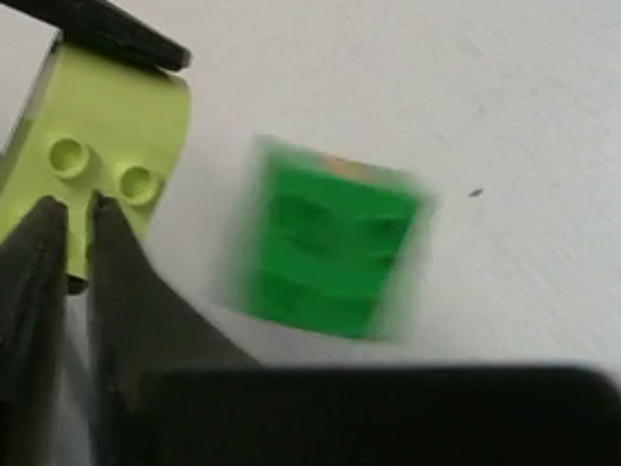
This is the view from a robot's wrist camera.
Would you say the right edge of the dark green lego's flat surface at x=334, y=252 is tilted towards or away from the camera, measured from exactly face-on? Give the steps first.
Normal (right, down, forward): (0.15, 0.40, -0.90)
Result: away
